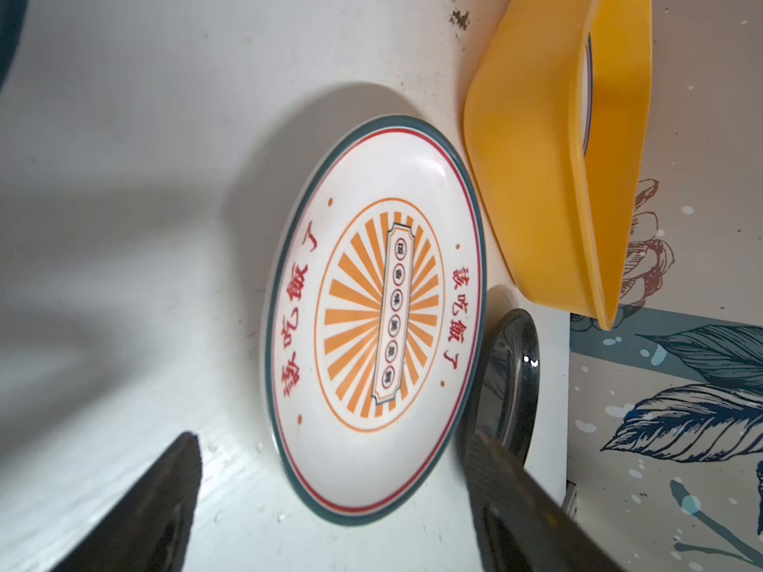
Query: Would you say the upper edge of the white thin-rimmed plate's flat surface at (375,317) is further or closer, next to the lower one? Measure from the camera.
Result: closer
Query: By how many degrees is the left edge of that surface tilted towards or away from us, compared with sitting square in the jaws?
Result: towards by 45°
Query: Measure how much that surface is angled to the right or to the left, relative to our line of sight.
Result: right by 53°
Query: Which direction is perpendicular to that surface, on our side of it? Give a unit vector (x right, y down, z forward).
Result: [0.80, 0.13, -0.58]
